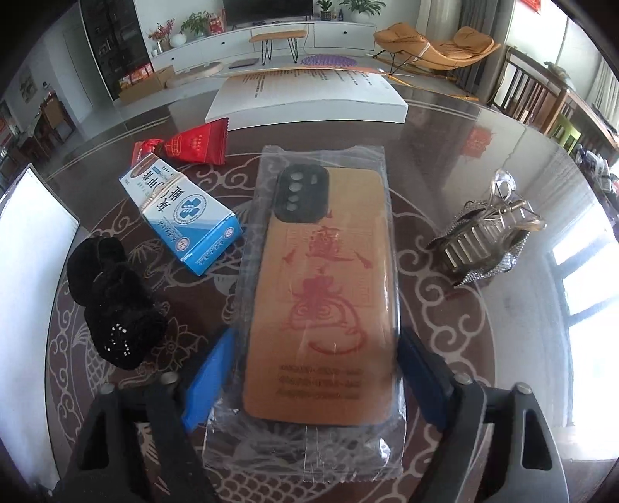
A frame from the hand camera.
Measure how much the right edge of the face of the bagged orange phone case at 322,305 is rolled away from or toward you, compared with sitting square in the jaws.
4° toward.
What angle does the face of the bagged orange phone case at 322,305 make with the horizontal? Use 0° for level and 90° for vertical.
3°.
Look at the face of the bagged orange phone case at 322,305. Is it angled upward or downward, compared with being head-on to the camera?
Up.
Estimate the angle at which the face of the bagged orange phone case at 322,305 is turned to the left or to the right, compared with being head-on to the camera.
1° left.
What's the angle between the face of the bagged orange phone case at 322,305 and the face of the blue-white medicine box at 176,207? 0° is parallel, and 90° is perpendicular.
3°.
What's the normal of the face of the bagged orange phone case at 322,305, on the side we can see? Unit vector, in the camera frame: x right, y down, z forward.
[-0.07, -0.46, -0.88]
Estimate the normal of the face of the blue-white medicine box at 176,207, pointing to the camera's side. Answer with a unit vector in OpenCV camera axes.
[-0.03, -0.49, -0.87]
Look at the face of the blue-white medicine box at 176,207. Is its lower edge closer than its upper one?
Yes.
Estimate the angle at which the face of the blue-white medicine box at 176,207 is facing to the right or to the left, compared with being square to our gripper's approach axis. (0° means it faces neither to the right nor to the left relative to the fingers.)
2° left.
